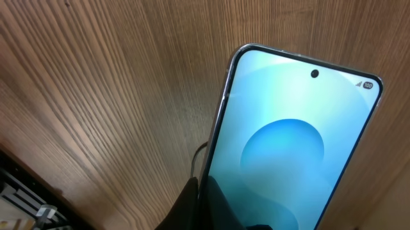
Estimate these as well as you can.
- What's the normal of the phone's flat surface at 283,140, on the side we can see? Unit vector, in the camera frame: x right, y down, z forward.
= x=0.15, y=0.30, z=-0.94
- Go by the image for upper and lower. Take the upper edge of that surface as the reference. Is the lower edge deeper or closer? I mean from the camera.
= deeper
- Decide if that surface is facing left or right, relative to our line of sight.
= right
